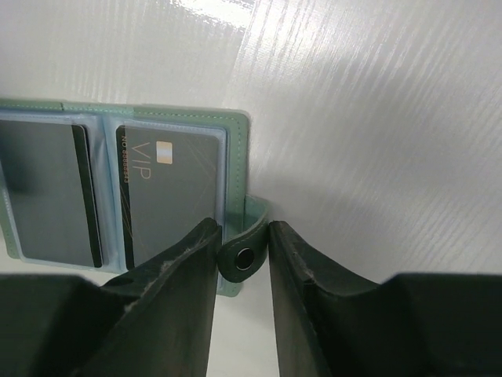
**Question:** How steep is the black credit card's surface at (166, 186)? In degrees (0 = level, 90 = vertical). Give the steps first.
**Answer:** Normal (right, down, forward): x=-0.13, y=0.32, z=-0.94
Up: x=-0.17, y=0.34, z=-0.92
Result: 3°.

